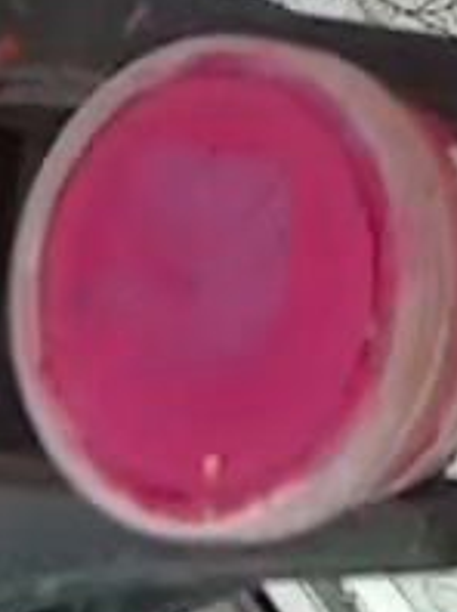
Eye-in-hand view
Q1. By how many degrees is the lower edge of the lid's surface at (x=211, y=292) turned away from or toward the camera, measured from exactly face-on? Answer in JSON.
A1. {"direction": "away", "degrees": 5}

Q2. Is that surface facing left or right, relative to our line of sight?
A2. Left

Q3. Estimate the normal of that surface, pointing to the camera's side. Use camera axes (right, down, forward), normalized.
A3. [-0.31, 0.09, -0.95]

